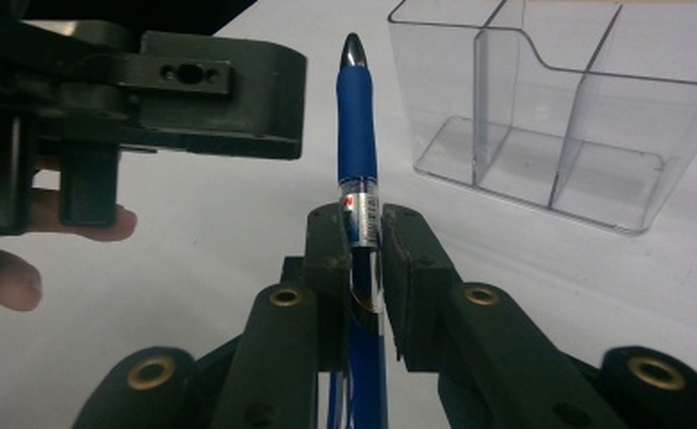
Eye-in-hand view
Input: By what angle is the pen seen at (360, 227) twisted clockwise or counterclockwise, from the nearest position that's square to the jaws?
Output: counterclockwise by 2 degrees
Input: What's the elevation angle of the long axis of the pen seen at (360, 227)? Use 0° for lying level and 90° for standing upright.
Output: 26 degrees
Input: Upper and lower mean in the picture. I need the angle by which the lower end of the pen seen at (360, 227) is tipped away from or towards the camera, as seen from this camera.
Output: towards the camera by 13 degrees
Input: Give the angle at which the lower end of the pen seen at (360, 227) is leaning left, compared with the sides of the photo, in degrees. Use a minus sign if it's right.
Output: -2
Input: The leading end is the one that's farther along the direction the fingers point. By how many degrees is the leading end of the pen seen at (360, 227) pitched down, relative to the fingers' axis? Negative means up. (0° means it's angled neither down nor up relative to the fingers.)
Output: -59
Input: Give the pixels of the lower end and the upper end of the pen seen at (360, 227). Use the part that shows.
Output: (368, 428) and (352, 34)
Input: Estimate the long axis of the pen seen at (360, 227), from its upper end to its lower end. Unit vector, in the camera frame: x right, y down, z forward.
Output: [0.03, 0.98, -0.22]
